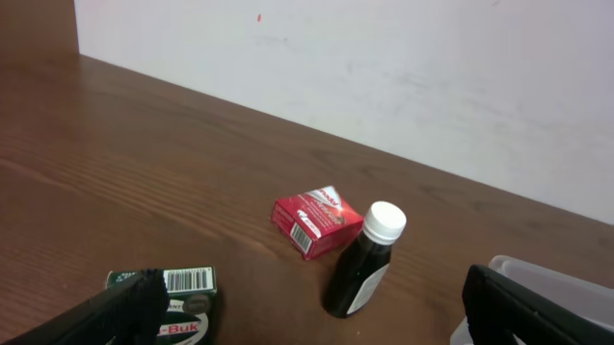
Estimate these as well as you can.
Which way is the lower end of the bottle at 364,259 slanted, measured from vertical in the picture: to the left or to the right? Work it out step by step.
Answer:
Ends: lower 334,317; upper 392,204
Result: to the left
